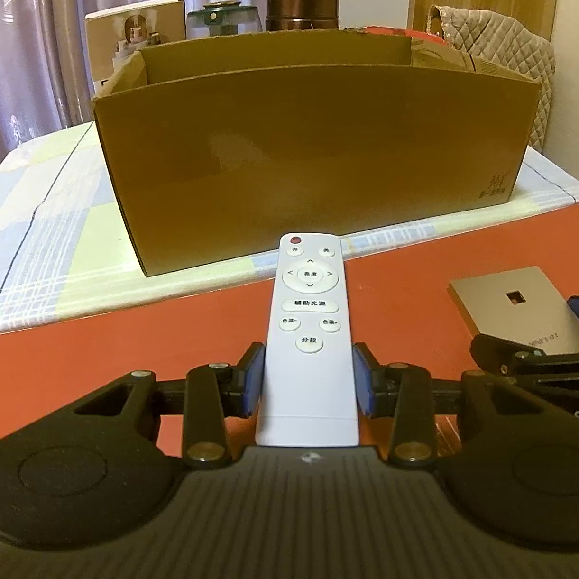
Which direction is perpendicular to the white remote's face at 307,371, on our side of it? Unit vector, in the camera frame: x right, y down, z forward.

x=-0.01, y=-0.71, z=-0.70

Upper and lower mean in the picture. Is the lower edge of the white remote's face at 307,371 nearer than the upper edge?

yes

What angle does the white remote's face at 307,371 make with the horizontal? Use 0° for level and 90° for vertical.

3°

